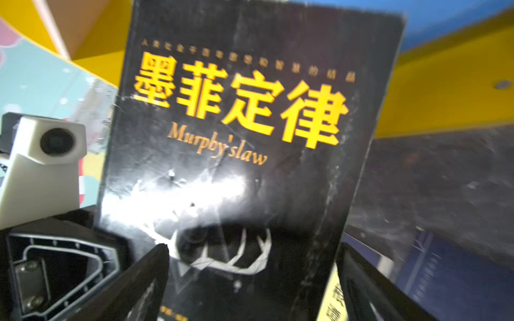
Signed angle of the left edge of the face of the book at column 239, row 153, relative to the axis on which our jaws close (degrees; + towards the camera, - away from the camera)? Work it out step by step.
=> Normal (right, down, forward): x=-0.17, y=0.07, z=-0.98
Line between the fingertips: x=1.00, y=0.00, z=0.03
Result: -12
